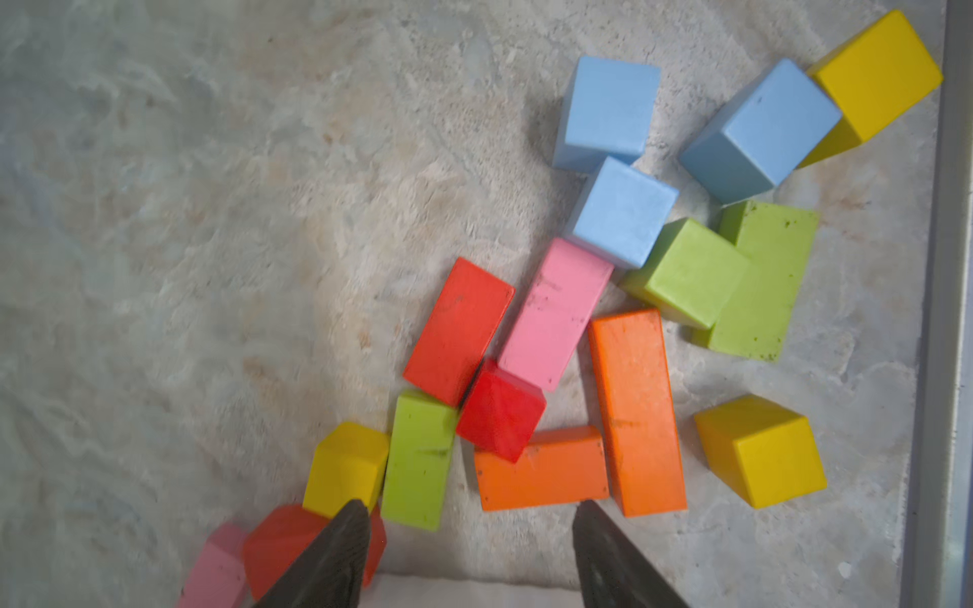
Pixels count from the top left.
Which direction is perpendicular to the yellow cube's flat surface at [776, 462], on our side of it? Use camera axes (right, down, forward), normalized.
(0.02, 0.07, -1.00)
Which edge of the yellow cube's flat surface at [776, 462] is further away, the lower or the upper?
The lower edge.
